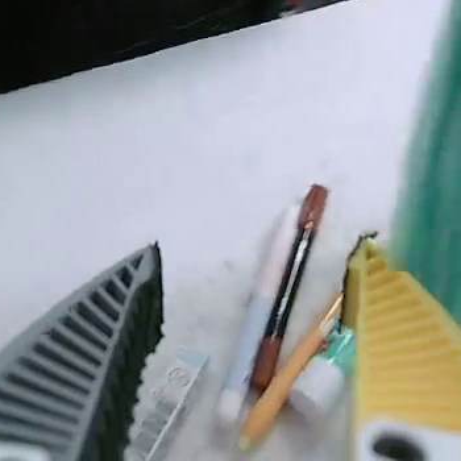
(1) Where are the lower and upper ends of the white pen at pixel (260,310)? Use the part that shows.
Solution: (222,426) and (294,203)
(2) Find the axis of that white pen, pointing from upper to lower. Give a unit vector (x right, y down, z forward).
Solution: [-0.29, 0.65, -0.71]
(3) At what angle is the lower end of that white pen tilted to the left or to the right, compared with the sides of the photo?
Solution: to the left by 18 deg
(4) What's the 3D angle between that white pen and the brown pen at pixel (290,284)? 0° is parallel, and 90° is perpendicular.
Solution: 2 deg
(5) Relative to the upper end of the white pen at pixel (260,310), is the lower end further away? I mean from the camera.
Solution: no
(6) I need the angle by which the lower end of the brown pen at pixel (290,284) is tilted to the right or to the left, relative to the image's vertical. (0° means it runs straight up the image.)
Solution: to the left by 17 deg
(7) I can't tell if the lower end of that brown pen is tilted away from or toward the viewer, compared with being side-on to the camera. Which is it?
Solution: toward the viewer
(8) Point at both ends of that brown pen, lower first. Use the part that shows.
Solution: (257,389) and (320,185)
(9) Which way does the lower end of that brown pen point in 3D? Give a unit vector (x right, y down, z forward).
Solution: [-0.31, 0.66, -0.68]
